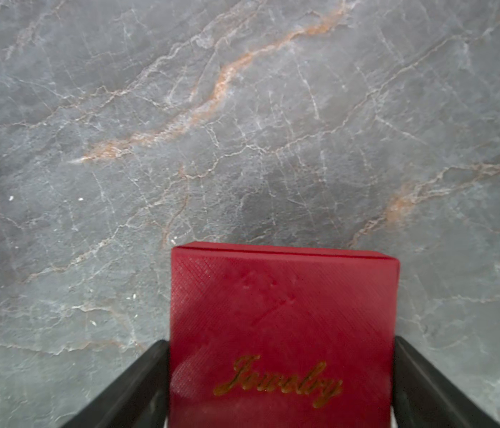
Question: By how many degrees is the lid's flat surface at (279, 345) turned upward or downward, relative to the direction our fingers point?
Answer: Upward by 27°

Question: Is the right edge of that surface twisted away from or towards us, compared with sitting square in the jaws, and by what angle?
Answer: Towards us by 1°

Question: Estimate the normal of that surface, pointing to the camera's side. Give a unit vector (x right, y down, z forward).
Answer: (-0.14, 0.00, -0.99)

